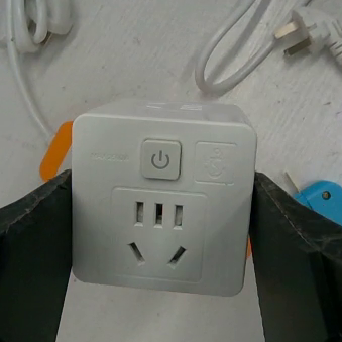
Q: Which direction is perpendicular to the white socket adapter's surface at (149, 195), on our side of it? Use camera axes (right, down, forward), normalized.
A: (-0.10, 0.21, -0.97)
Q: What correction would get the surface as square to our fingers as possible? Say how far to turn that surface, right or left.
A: Turn it right by 6 deg
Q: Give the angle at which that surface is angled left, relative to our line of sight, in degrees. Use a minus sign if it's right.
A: 9
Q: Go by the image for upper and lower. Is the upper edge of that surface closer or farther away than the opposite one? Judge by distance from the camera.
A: Closer
